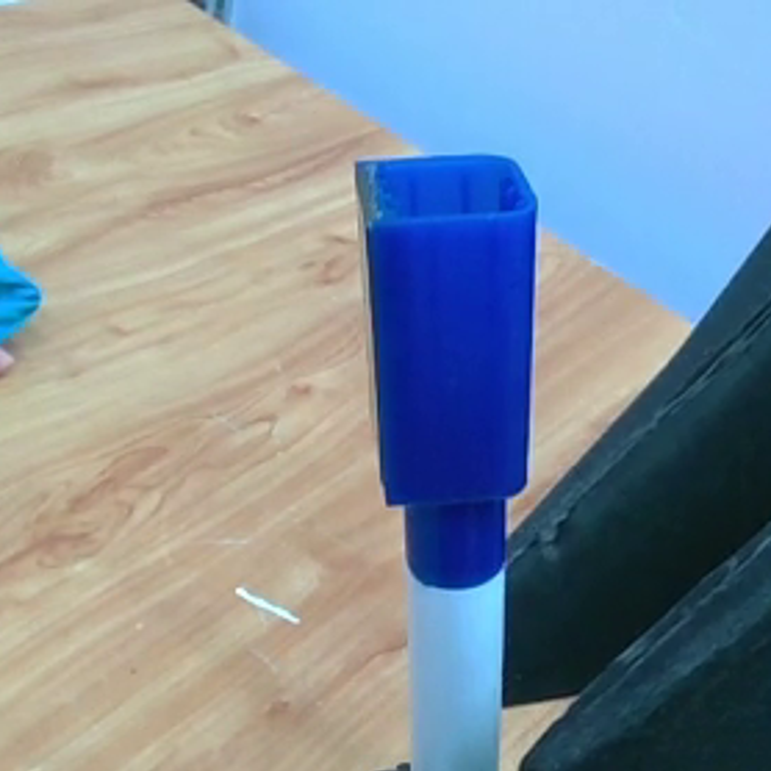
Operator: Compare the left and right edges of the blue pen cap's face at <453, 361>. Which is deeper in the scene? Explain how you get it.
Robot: Normal (right, down, forward): (0.10, 0.44, -0.89)
Result: right
